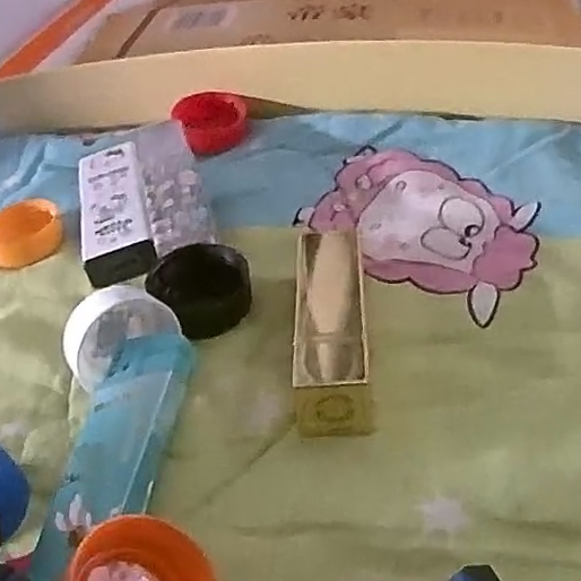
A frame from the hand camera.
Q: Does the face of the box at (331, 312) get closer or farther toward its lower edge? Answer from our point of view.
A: closer
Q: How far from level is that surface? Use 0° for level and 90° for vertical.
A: 2 degrees
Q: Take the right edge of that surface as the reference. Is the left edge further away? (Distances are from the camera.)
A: yes
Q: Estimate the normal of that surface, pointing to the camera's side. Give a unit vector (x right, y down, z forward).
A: [-0.16, -0.75, -0.64]
